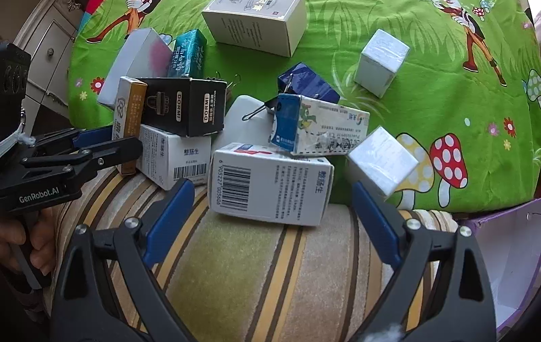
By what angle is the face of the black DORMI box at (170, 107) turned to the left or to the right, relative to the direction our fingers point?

25 degrees to the left

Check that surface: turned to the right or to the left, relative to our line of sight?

to the left

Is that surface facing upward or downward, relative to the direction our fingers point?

upward

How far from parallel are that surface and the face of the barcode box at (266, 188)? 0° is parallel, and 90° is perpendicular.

22 degrees

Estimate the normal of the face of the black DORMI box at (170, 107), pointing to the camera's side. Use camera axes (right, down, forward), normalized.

x=-0.42, y=0.27, z=-0.87

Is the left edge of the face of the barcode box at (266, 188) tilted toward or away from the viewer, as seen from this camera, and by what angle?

5 degrees away from the viewer

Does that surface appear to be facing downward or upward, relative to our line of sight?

downward

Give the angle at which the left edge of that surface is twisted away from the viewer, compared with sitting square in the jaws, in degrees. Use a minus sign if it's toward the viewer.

2

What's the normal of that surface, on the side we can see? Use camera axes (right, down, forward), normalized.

x=-0.06, y=0.26, z=-0.96

